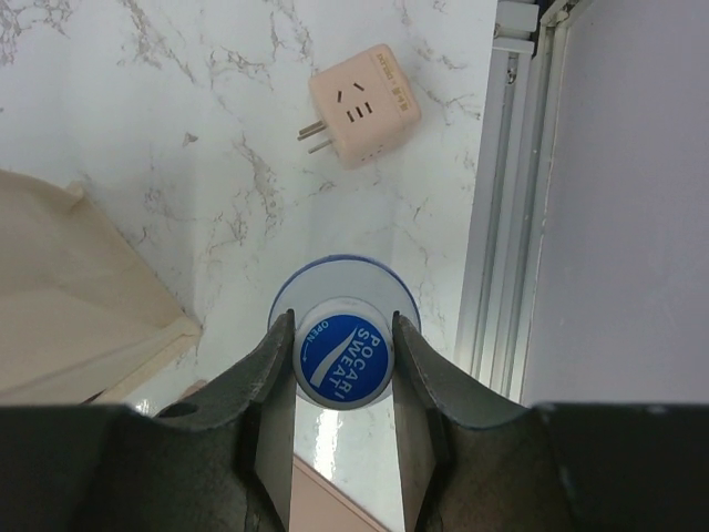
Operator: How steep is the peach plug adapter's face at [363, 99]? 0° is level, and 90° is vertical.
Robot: 1°
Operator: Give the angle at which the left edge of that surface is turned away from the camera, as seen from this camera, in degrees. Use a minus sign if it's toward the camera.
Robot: -1
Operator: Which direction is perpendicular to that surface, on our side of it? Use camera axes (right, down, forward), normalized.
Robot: x=0.00, y=0.02, z=-1.00
